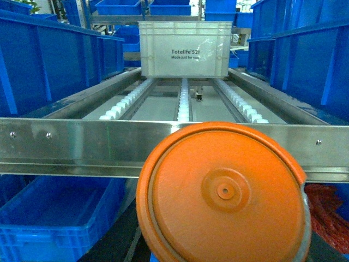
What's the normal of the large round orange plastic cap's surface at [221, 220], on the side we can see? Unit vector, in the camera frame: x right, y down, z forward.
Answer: x=0.01, y=-0.22, z=-0.98
